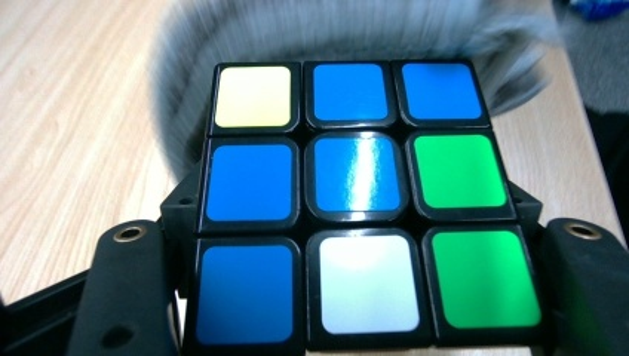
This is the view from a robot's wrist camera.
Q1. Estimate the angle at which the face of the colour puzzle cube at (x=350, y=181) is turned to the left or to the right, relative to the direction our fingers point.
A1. Left by 4°.

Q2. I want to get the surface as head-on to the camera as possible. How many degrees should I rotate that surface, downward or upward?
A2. Turn it down by 25°.

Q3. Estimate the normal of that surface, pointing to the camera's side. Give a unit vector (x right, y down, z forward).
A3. x=-0.05, y=-0.43, z=-0.90

